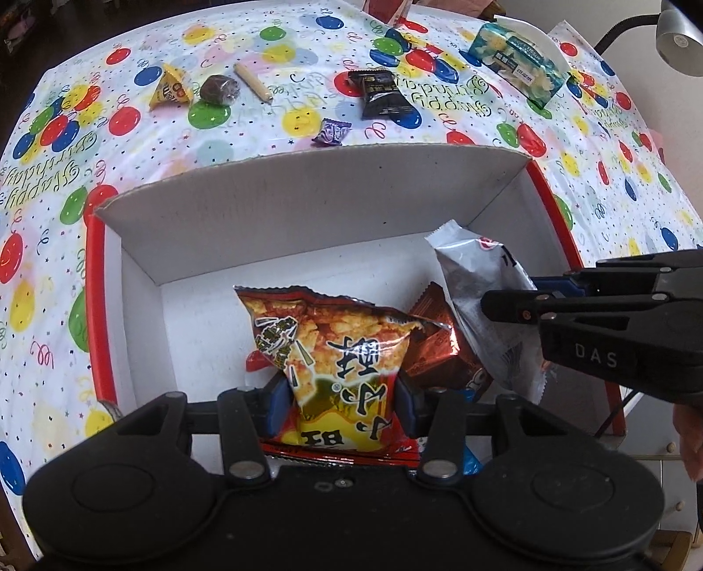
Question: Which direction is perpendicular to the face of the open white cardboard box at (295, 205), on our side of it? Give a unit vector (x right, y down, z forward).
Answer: (0.29, 0.90, -0.33)

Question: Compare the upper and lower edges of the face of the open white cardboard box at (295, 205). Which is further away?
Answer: Lower.

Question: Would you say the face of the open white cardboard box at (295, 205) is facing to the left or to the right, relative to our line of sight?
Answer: Right.

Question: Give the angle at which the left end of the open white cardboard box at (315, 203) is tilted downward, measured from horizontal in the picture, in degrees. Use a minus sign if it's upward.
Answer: 10

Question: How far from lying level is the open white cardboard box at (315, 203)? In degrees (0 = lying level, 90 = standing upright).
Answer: 2 degrees.

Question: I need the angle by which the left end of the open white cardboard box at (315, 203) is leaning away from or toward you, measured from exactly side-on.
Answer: 16 degrees toward.

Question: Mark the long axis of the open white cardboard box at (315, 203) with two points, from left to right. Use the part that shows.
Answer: (104, 256) and (532, 180)

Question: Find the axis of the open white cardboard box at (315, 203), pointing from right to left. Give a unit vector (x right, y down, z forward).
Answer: (-0.95, 0.22, -0.23)

